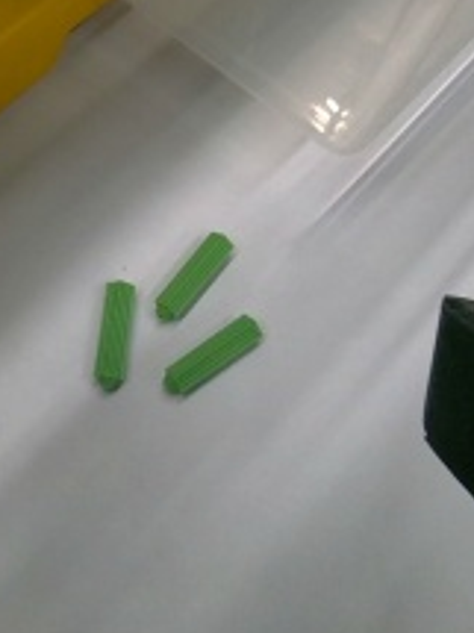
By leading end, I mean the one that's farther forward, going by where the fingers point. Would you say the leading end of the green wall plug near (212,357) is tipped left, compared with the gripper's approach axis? No
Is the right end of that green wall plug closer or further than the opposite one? Further
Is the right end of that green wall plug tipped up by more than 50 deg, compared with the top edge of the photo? No
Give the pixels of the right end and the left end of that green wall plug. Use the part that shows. (258,325) and (167,388)
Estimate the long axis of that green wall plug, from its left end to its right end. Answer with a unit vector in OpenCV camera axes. x=0.78, y=-0.55, z=0.30
